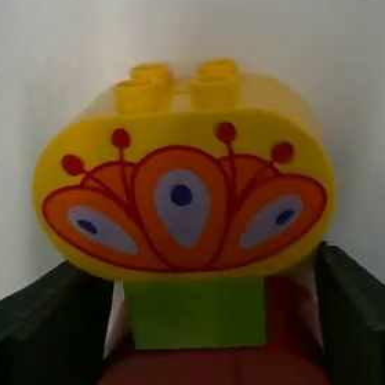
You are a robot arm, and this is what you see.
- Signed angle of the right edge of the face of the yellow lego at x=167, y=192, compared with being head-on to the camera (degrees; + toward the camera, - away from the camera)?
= 9
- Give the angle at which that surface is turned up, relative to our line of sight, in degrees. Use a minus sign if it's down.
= -27
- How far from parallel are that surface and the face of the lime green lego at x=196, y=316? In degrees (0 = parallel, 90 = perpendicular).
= 3°
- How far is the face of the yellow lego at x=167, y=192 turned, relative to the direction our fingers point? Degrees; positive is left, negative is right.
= 2
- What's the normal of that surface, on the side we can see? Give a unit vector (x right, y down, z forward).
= [-0.10, 0.44, -0.89]
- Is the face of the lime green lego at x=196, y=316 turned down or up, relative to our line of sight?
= down
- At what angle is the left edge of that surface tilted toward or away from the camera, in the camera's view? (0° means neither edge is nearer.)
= away by 6°
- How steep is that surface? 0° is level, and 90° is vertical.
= 2°
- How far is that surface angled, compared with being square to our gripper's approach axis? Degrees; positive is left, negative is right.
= 1
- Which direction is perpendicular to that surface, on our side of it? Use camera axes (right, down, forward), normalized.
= [-0.09, 0.40, -0.91]
